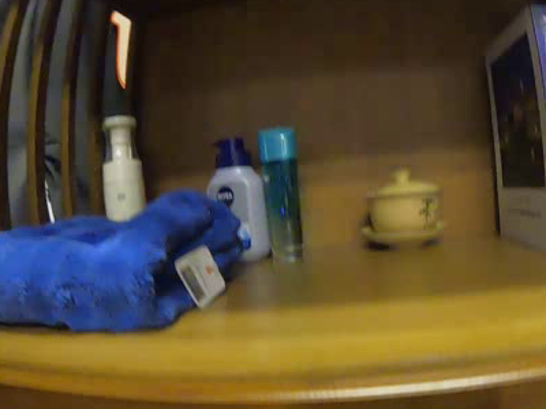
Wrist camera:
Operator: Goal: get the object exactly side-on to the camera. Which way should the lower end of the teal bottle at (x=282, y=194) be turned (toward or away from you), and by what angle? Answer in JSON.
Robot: {"turn": "toward", "degrees": 4}
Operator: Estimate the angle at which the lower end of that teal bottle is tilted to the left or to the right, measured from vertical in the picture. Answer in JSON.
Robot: {"direction": "right", "degrees": 5}
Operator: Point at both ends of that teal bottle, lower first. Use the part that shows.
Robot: (x=289, y=260) and (x=277, y=127)
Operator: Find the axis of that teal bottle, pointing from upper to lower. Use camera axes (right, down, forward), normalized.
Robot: [0.10, 0.99, 0.10]
